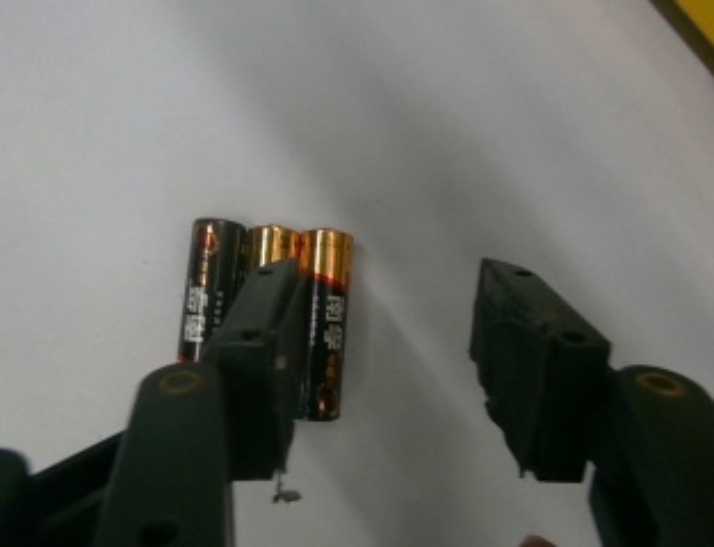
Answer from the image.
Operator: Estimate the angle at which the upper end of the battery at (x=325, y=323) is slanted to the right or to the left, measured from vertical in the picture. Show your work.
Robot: Ends: upper (x=329, y=229); lower (x=321, y=420)
Result: 2° right
